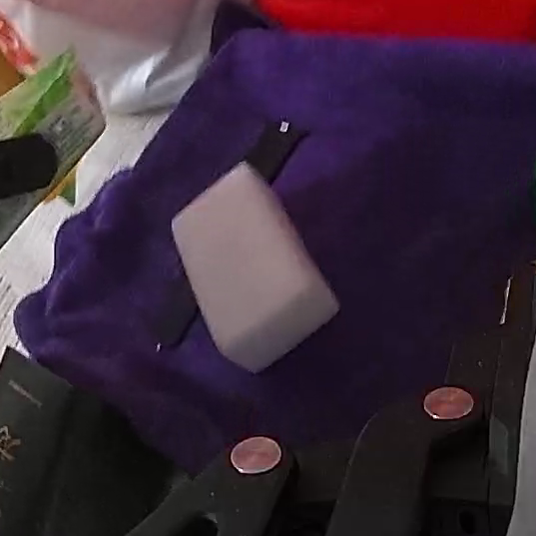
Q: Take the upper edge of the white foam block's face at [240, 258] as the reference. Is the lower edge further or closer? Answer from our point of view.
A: closer
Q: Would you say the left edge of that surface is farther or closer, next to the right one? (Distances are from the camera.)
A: farther
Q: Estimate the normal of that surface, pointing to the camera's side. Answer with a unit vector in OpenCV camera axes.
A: [-0.50, -0.41, -0.76]
